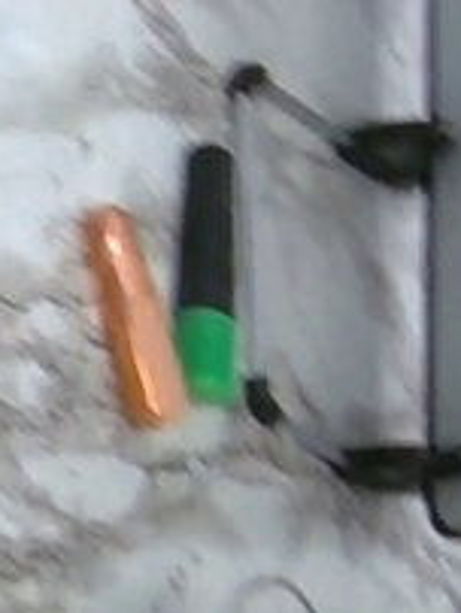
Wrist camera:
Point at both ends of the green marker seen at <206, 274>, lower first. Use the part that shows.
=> <206, 402> and <206, 143>
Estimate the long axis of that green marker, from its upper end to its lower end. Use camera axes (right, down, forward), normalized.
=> [0.02, 0.93, -0.36]
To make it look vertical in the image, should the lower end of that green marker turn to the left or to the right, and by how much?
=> 0 deg.
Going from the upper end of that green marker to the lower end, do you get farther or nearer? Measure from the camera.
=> Nearer.
